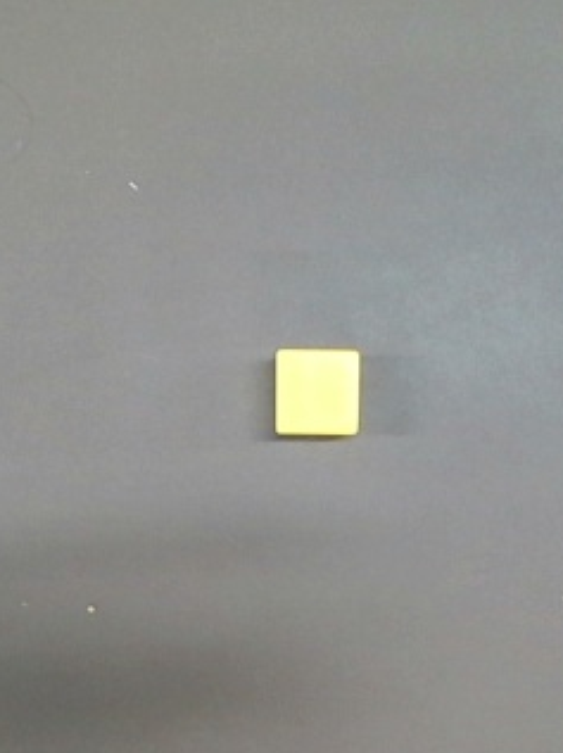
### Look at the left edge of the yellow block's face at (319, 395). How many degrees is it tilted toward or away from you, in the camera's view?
0°

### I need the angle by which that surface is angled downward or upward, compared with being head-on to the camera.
1° up

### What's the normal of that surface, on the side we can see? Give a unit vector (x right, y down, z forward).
[-0.04, -0.03, -1.00]

